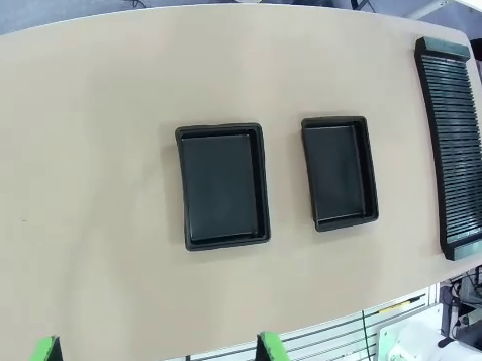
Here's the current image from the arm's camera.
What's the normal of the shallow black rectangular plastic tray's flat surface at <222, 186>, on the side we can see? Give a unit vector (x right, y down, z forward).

[0.29, -0.02, -0.96]

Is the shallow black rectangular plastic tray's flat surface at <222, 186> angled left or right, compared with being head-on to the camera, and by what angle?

Right by 14°.

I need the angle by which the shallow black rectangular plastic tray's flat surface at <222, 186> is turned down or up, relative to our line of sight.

0°.

